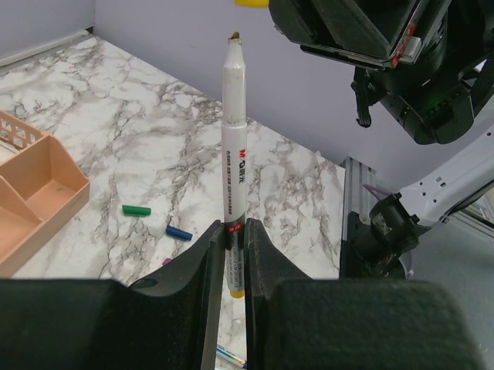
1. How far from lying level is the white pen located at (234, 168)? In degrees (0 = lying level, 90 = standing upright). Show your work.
Ends: upper (233, 32); lower (236, 298)
Axis, lower to upper (right, down, forward): x=0.01, y=-0.89, z=-0.46
Up: x=0.38, y=-0.64, z=-0.67
Result: 62 degrees
